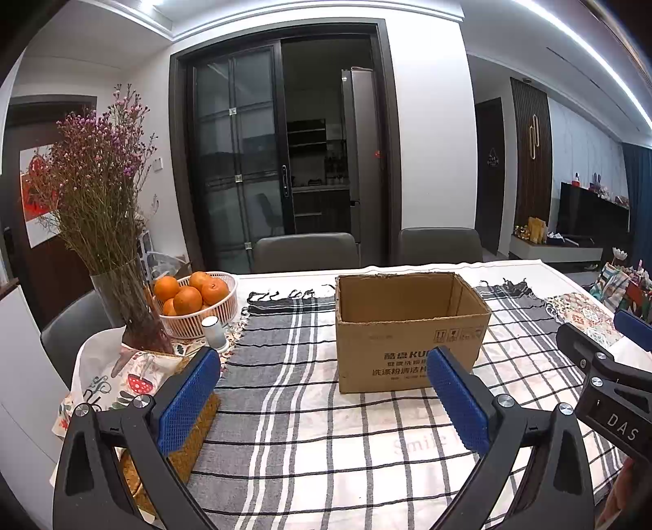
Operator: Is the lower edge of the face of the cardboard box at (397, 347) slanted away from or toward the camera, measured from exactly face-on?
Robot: away
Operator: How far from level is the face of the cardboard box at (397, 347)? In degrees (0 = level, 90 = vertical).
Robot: 89°
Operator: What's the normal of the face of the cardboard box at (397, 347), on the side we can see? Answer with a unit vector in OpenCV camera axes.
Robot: (-0.06, 0.40, -0.92)
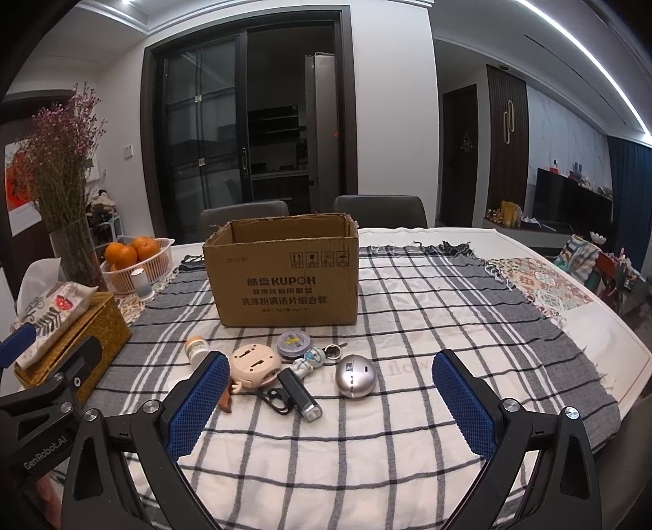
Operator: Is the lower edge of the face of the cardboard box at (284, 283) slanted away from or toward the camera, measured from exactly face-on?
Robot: away
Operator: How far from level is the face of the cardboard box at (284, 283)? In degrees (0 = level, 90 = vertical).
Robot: 89°
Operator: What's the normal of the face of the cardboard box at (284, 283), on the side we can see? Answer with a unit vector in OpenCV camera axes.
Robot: (0.01, 0.44, -0.90)
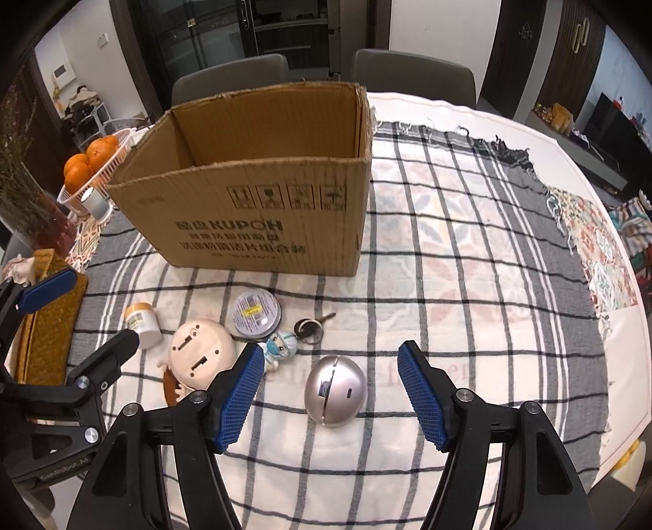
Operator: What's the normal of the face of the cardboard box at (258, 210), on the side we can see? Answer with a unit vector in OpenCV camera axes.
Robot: (-0.09, 0.87, -0.48)
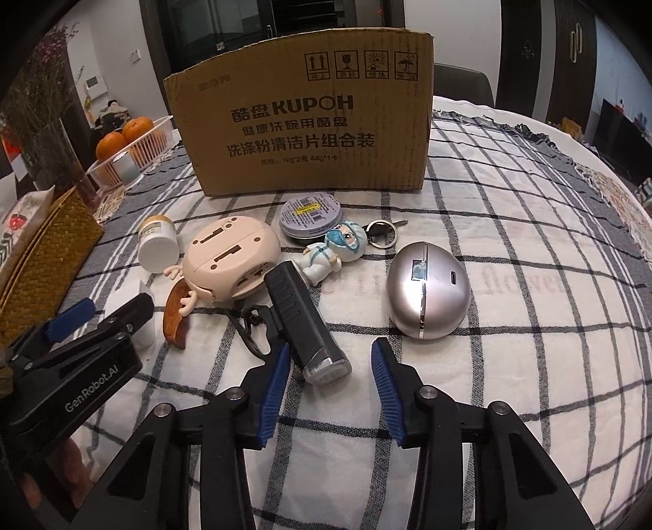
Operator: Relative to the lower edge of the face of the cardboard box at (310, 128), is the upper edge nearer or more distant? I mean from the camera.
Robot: nearer
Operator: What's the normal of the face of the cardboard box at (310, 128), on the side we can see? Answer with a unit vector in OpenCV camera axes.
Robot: (-0.13, 0.78, -0.61)
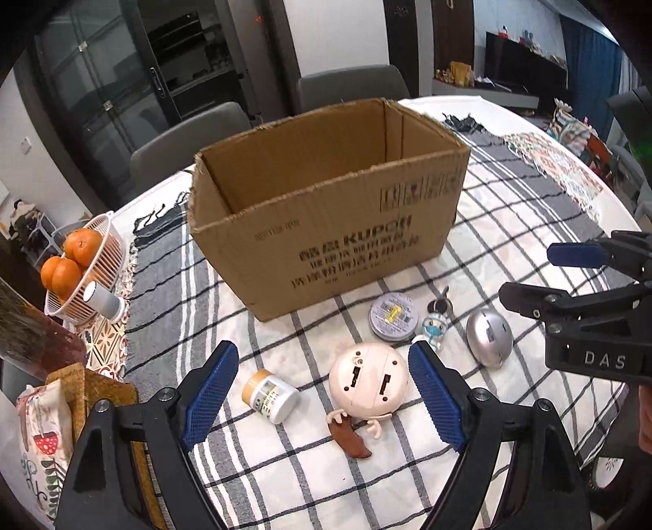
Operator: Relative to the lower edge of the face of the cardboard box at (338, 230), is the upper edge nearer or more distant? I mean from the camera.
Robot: nearer
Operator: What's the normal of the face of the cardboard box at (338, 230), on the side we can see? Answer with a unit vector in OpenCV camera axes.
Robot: (0.32, 0.75, -0.58)
